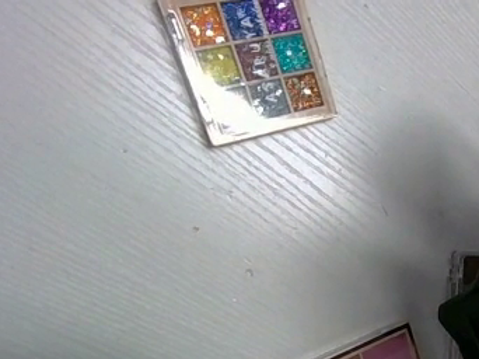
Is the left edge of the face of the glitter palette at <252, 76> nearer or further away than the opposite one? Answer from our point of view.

nearer

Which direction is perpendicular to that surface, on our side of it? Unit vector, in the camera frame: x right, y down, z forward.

[0.16, -0.07, -0.98]

